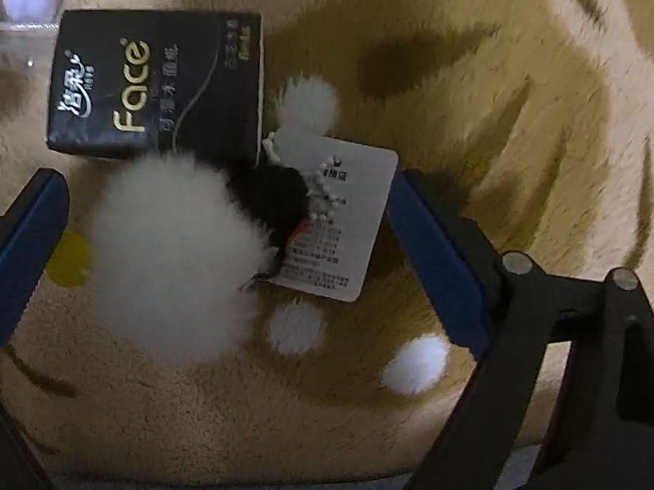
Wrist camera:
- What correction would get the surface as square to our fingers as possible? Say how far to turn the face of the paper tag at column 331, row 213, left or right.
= turn it right by 11 deg
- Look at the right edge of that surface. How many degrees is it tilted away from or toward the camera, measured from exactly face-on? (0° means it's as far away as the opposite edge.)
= away by 4 deg
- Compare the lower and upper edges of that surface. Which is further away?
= lower
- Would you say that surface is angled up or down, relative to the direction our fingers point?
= up
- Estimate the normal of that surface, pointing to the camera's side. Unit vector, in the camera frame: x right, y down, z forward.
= x=0.06, y=0.25, z=-0.97
